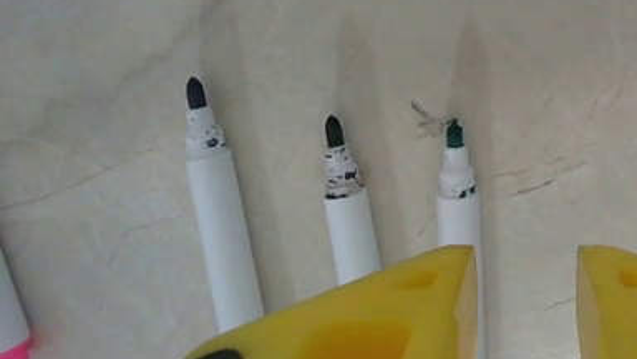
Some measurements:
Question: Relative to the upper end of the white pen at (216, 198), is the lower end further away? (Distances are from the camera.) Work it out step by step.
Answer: Ends: lower (242, 324); upper (191, 77)
Axis, upper to lower (right, down, forward): x=0.20, y=0.95, z=0.25
Result: yes

